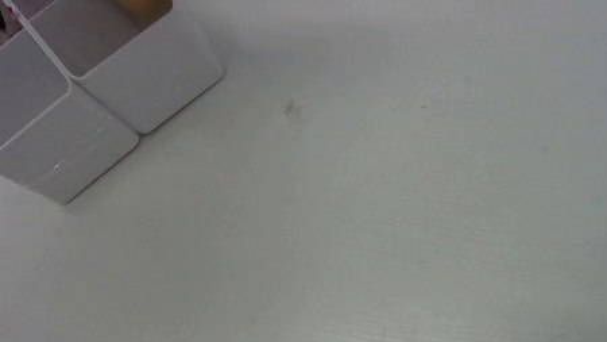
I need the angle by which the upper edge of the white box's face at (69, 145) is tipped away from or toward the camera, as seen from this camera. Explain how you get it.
Normal (right, down, forward): [0.49, 0.62, -0.62]
Result: 37° toward
